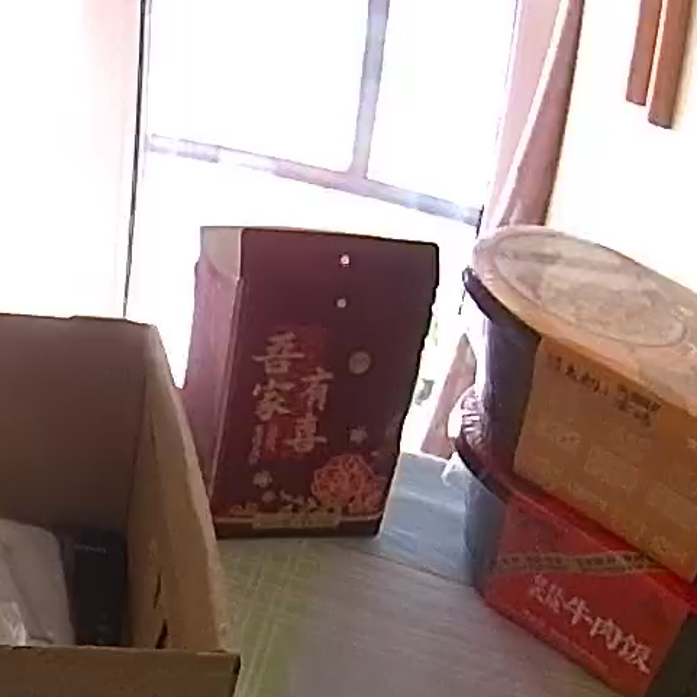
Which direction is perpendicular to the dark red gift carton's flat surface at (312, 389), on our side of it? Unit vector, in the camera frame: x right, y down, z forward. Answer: [0.38, 0.45, -0.81]
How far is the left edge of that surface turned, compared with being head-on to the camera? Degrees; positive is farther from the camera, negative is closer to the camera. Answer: -23
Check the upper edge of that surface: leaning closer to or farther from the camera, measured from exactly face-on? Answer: closer
